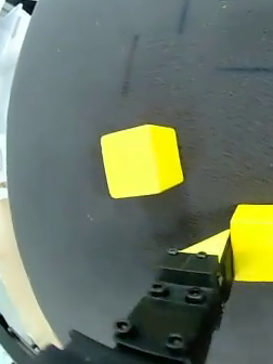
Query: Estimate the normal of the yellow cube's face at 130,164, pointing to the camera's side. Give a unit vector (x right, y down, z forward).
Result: x=-0.50, y=0.13, z=-0.86
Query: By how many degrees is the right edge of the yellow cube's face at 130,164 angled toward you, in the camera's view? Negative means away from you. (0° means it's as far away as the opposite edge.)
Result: 32
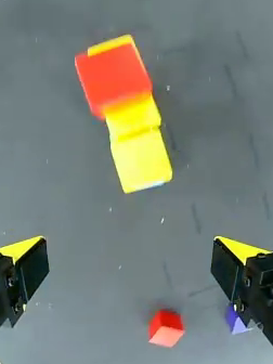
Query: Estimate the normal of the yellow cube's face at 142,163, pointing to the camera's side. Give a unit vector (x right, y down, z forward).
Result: x=0.03, y=0.21, z=-0.98
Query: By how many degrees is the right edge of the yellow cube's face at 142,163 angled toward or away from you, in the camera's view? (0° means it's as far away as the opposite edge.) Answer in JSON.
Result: {"direction": "away", "degrees": 3}
